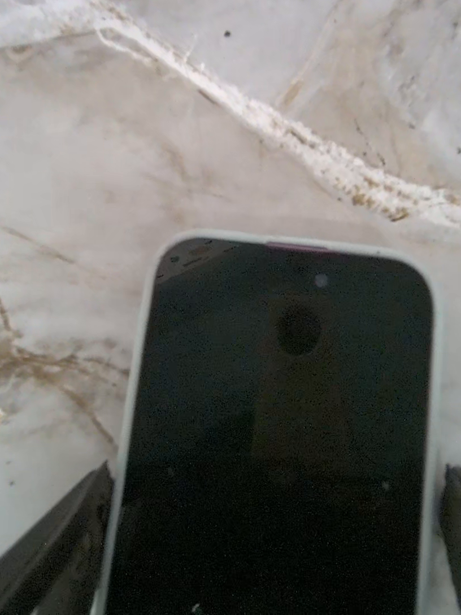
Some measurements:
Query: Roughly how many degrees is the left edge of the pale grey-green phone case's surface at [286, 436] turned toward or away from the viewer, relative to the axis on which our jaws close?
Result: 1° away.
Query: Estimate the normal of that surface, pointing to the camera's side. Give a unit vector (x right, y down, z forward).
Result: [-0.13, -0.04, -0.99]
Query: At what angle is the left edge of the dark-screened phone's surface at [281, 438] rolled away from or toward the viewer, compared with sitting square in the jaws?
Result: 1° away.
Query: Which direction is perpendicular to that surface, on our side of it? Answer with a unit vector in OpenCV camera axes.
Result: [-0.13, -0.04, -0.99]
